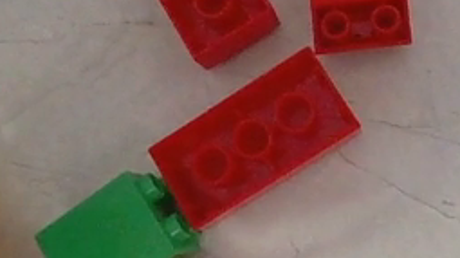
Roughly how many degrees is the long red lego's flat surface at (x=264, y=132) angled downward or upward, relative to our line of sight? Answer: 7° up.
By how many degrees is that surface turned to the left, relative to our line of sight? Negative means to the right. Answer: 10
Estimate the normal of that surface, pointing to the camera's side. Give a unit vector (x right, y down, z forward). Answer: (-0.22, -0.12, -0.97)
